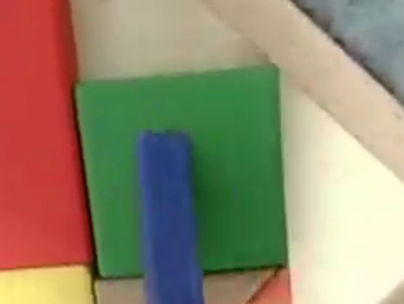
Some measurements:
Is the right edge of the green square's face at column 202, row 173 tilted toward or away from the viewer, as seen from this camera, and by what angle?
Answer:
Toward by 3 deg
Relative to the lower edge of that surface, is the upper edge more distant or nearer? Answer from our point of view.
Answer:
Nearer
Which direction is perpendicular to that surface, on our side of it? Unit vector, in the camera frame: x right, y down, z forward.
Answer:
[-0.05, 0.15, -0.99]
